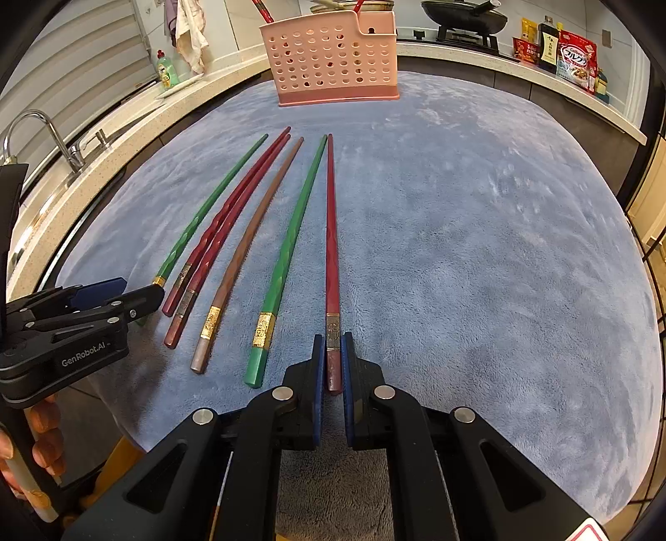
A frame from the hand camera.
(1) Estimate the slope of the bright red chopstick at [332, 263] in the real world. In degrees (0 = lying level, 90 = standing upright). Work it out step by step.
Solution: Ends: upper [330, 133]; lower [334, 394]
Axis, lower to upper (right, down, forward): (-0.01, -0.82, 0.58)
Up: (-0.13, -0.57, -0.81)
Result: 0 degrees.
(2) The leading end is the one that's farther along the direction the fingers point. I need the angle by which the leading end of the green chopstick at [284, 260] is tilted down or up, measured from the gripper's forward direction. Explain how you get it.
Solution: Ends: upper [326, 135]; lower [251, 387]
Axis, lower to upper (right, down, forward): (0.13, -0.81, 0.57)
Fingers: (0.00, -0.22, 0.98)
Result: Up by 42 degrees.
